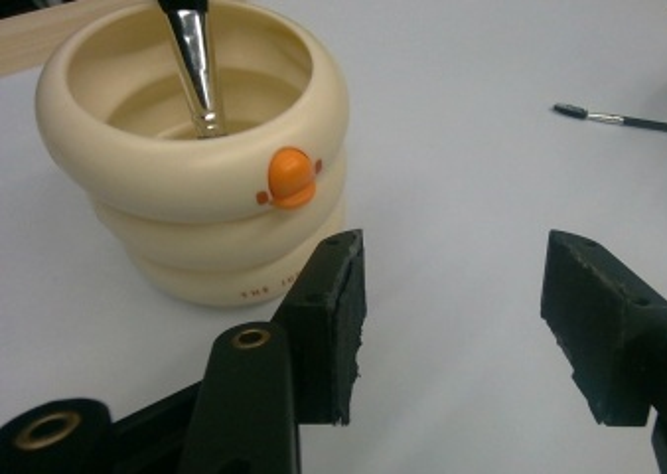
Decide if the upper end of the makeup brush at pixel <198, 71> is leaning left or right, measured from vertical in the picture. Left
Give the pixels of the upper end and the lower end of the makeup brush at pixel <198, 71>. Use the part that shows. <184, 0> and <211, 136>
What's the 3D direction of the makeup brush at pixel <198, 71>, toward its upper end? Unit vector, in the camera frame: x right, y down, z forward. (-0.13, -0.96, -0.23)
